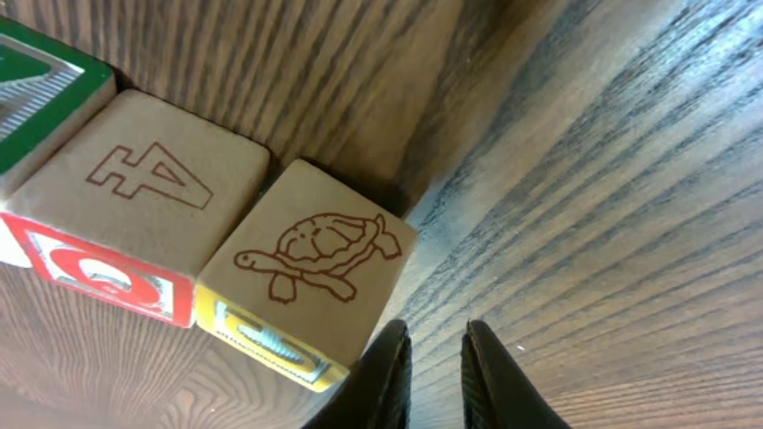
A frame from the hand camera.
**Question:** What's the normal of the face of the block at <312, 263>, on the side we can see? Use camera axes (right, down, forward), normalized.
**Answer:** [0.29, -0.43, -0.85]

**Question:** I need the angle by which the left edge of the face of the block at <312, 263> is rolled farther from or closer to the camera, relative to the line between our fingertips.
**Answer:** 23 degrees closer to the camera

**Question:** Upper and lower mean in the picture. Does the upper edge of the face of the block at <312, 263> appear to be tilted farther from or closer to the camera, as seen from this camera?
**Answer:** farther from the camera

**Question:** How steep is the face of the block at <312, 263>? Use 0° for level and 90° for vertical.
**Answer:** 85 degrees

